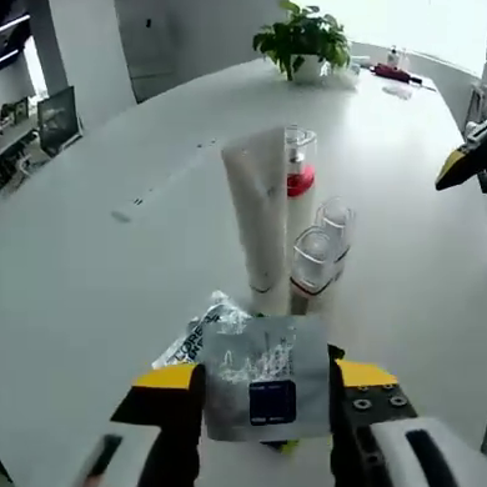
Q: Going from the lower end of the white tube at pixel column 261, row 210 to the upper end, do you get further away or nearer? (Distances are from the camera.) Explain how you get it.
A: Ends: upper column 252, row 129; lower column 269, row 291
Axis, lower to upper (right, down, forward): x=-0.13, y=-0.72, z=-0.68
Result: nearer
